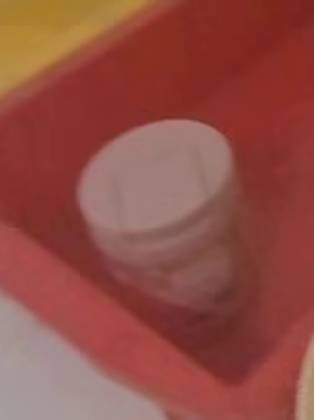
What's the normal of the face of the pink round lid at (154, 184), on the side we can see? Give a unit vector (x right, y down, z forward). [-0.25, -0.56, -0.79]
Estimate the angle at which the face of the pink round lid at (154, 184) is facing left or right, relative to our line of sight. 18° left
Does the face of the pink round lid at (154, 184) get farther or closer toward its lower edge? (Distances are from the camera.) closer
